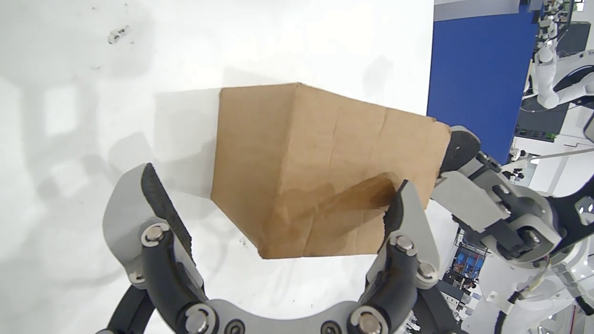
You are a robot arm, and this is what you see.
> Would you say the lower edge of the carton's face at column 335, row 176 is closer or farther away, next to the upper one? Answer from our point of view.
Farther away.
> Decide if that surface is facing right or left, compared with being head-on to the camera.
Right.
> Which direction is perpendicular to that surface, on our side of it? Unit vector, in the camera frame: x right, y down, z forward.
[0.44, 0.26, -0.86]
